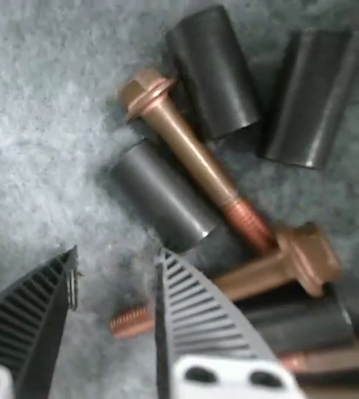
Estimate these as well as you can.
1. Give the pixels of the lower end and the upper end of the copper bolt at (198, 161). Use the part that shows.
(269, 250) and (132, 77)
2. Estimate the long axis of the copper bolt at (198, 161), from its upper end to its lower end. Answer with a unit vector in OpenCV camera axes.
x=0.60, y=0.78, z=0.18
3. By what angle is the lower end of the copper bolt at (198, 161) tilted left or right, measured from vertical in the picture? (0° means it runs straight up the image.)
Right by 38 degrees.
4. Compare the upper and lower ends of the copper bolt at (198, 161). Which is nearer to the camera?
Upper.
